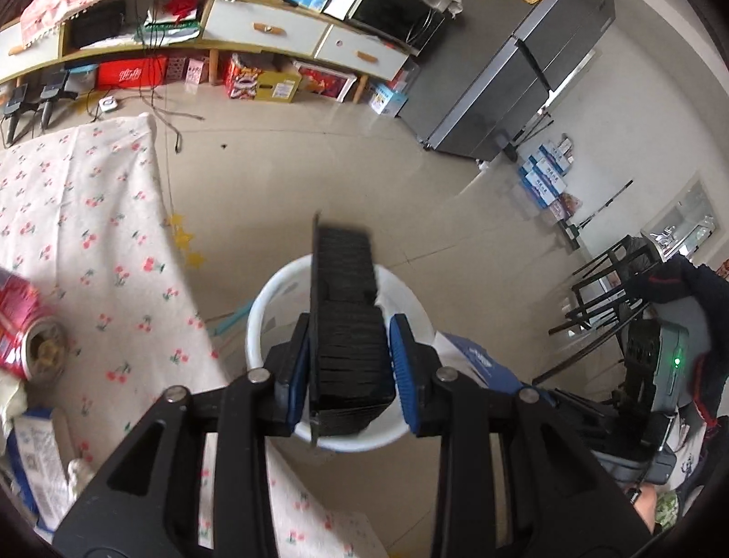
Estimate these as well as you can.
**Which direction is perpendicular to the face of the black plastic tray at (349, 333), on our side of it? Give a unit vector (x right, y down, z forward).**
x=0.23, y=-0.64, z=-0.74

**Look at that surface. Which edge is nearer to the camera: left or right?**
Left

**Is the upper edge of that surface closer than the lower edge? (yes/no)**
No

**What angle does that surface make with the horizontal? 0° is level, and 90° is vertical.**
18 deg

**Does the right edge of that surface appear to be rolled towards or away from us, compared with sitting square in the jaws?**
Away

